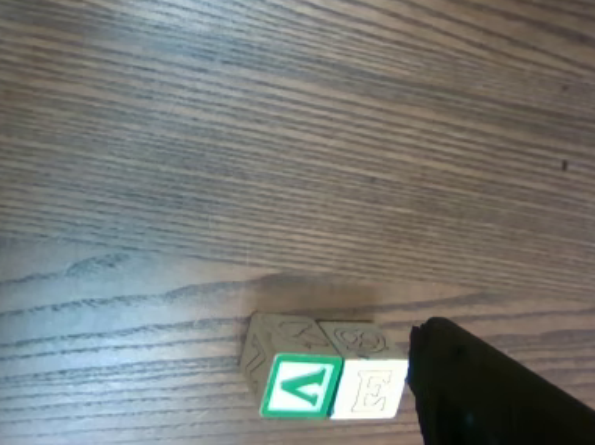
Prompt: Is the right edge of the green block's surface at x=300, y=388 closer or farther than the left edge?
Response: Farther

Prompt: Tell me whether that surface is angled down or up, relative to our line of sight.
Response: Down

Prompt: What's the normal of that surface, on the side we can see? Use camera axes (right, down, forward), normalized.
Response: (0.38, 0.35, -0.86)

